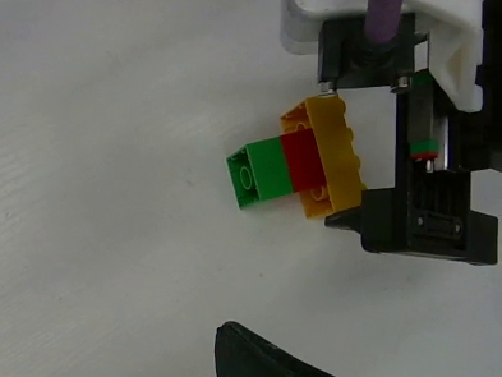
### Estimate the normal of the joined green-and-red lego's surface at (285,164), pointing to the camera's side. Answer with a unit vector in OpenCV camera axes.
(0.33, -0.14, -0.93)

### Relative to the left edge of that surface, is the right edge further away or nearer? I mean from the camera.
further away

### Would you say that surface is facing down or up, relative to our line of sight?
up

